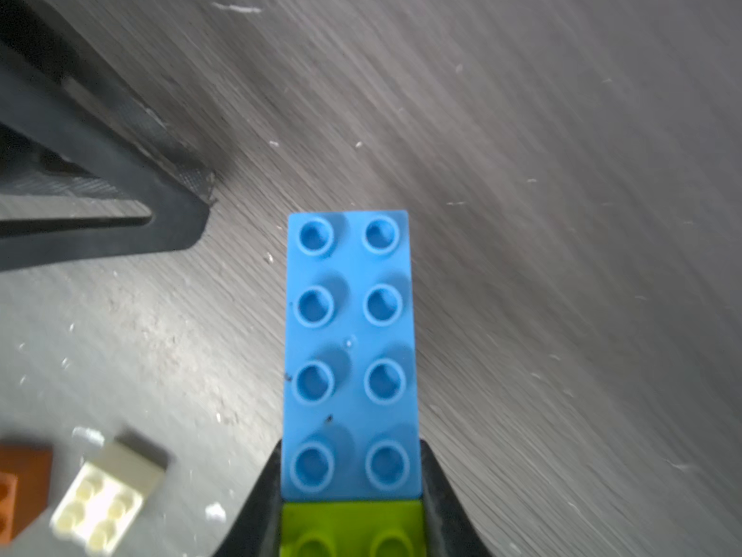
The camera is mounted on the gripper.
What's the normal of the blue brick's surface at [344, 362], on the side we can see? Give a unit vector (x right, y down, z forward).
x=-0.03, y=-0.22, z=-0.98
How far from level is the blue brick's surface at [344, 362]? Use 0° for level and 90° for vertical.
19°.
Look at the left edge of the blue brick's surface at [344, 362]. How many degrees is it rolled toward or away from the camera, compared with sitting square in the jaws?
2° away.
